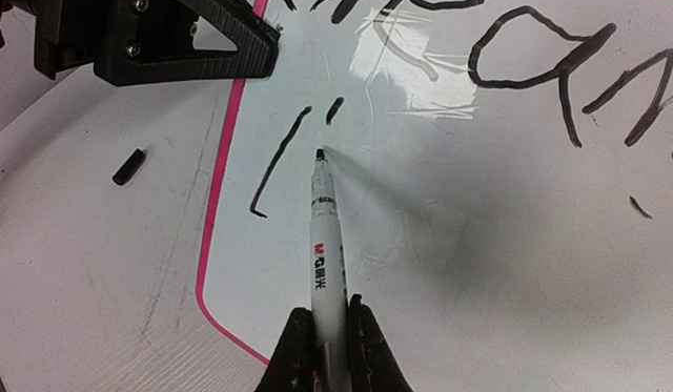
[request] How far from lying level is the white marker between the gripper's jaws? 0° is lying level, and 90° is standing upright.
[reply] 17°.
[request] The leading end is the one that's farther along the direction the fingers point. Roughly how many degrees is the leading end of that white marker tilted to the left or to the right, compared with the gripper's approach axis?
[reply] Left by 3°.
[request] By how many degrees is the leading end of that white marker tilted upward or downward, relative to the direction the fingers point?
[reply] Up by 13°.
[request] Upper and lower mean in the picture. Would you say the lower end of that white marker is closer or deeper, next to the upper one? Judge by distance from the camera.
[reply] Closer.
